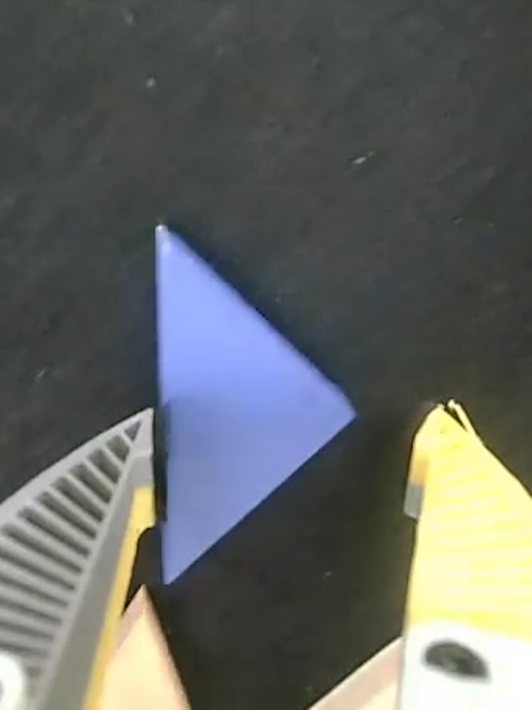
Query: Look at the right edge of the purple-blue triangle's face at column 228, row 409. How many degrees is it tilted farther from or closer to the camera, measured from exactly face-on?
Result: 5 deg farther
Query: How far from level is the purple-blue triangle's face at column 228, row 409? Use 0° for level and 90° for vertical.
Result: 3 deg
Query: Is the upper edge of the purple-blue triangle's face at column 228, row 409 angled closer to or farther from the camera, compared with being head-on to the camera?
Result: Closer
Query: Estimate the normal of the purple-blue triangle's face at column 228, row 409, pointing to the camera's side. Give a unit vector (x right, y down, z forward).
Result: x=0.13, y=0.39, z=-0.91
